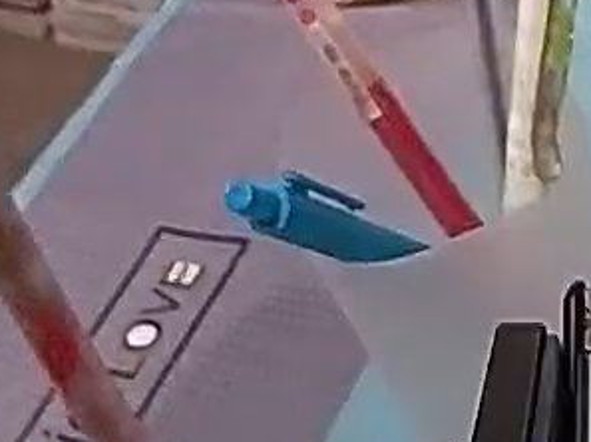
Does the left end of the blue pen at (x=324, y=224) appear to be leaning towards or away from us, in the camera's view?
towards
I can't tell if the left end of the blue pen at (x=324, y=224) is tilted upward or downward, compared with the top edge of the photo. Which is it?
up
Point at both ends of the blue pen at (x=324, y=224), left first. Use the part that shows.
(x=224, y=191) and (x=425, y=256)
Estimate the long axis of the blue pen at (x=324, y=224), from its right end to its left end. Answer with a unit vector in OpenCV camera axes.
(-0.65, -0.20, -0.73)
